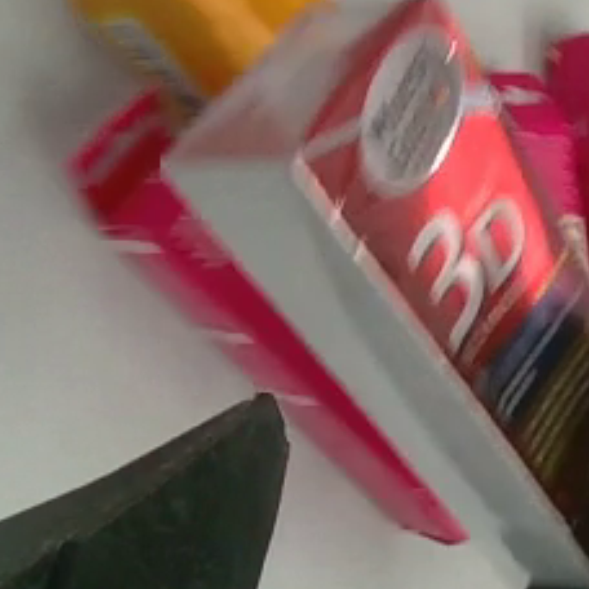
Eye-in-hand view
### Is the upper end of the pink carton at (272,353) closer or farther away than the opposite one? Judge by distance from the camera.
closer

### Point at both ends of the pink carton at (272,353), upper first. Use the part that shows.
(77,140) and (453,550)

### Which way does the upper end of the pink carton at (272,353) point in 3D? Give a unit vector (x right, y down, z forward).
(-0.57, -0.69, -0.45)

